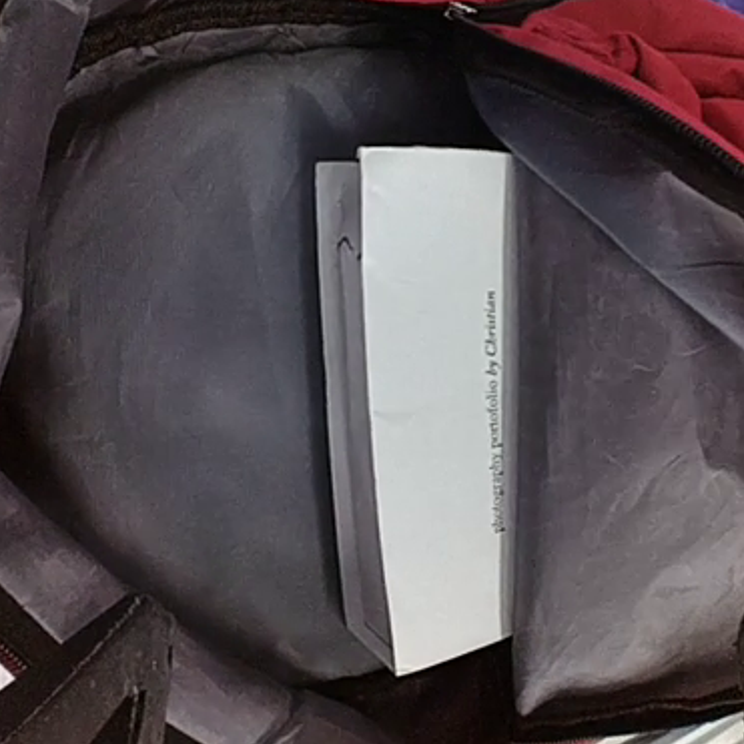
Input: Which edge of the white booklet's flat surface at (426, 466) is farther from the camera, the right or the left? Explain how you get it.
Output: Normal (right, down, forward): x=0.39, y=0.09, z=-0.91
Result: Right
